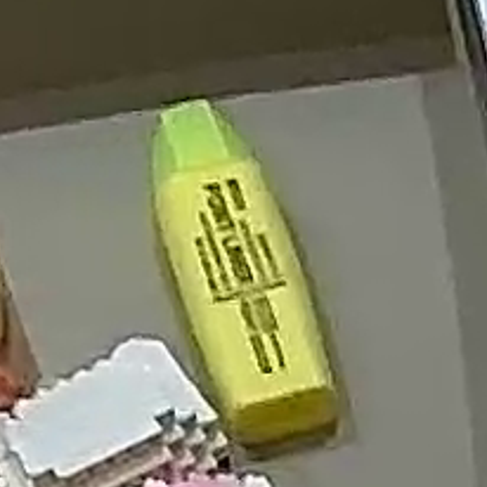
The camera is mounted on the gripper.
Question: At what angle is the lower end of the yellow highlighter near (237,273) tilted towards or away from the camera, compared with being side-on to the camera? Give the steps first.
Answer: Ends: lower (294,443); upper (179,104)
Axis, upper to lower (right, down, forward): (0.21, 0.61, -0.77)
Result: towards the camera by 50 deg

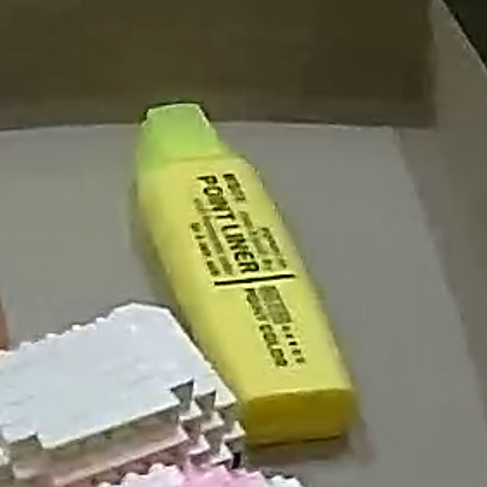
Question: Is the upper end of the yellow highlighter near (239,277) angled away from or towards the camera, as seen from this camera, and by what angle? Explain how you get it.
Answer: Ends: upper (151,107); lower (319,452)
Axis, lower to upper (right, down, forward): (-0.27, -0.56, 0.78)
Result: away from the camera by 52 deg

